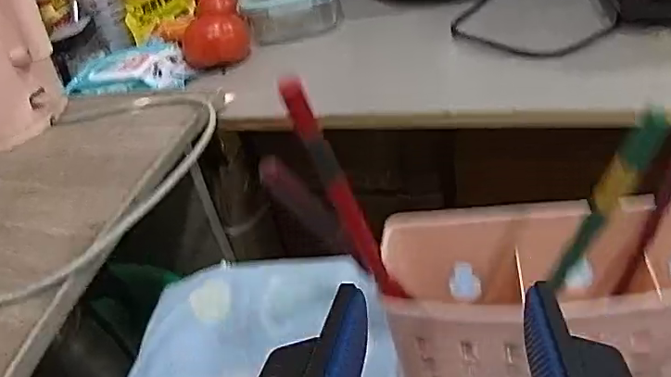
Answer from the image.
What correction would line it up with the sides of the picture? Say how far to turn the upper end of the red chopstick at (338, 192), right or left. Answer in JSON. {"turn": "right", "degrees": 25}
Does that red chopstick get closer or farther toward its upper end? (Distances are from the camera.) Closer
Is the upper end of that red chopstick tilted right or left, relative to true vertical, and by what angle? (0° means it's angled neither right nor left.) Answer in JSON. {"direction": "left", "degrees": 9}
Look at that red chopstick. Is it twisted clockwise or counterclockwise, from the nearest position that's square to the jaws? Counterclockwise
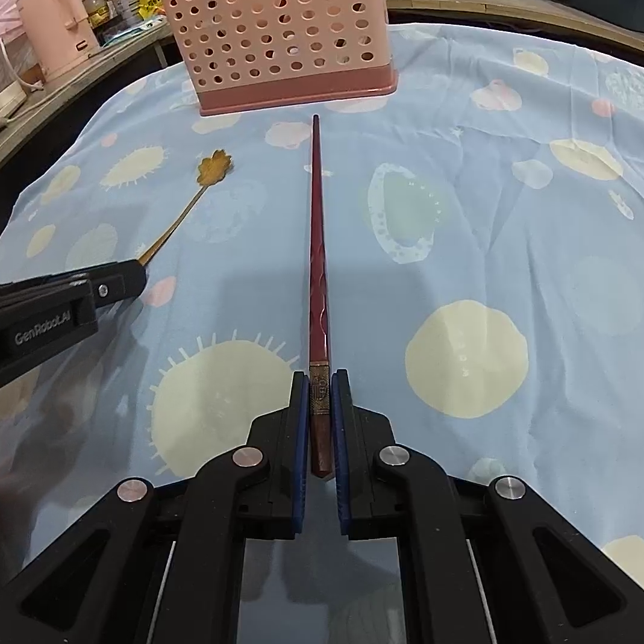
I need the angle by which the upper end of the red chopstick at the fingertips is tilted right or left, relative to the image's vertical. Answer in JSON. {"direction": "left", "degrees": 1}
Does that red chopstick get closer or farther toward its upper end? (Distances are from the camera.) Farther
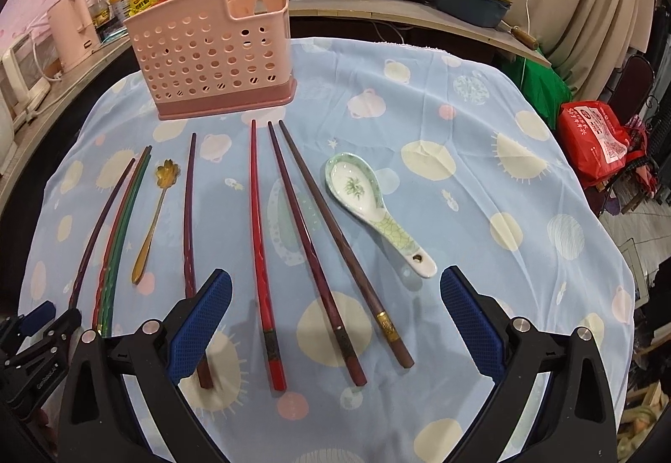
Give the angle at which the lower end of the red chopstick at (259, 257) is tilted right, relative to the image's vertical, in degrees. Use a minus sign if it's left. 6
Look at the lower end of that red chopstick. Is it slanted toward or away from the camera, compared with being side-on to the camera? Toward
